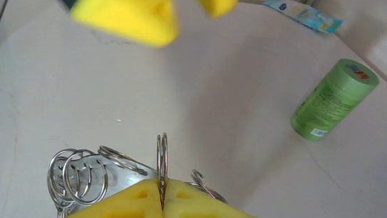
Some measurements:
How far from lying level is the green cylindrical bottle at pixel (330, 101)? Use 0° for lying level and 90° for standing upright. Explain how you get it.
Ends: upper (364, 65); lower (300, 134)
Axis, lower to upper (right, down, forward): (0.30, -0.67, -0.68)
Up: (0.29, -0.66, -0.69)
Result: 89 deg
